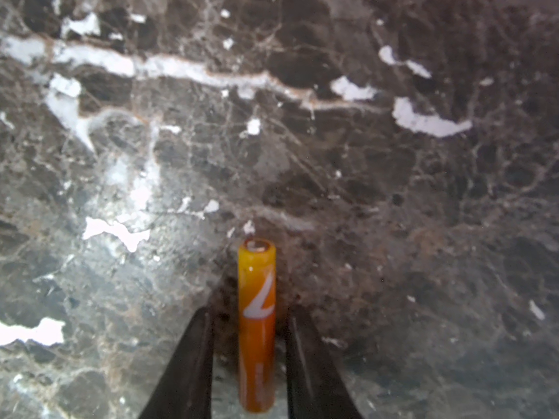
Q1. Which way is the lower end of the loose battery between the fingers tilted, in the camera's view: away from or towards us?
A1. Away.

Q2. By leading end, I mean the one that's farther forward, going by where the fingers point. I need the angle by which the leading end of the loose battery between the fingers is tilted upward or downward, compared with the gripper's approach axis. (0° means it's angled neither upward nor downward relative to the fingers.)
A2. Up by 72 degrees.

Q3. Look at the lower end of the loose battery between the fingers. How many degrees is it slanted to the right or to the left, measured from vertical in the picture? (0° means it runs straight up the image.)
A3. 0 degrees.

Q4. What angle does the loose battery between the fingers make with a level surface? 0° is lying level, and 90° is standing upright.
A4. 3 degrees.

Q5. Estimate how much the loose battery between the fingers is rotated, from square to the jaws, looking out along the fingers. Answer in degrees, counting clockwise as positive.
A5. 0

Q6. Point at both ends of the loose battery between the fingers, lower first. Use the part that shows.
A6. 257,412 and 257,239

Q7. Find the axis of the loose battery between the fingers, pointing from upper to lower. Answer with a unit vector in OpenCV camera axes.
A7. [-0.02, 0.93, 0.36]

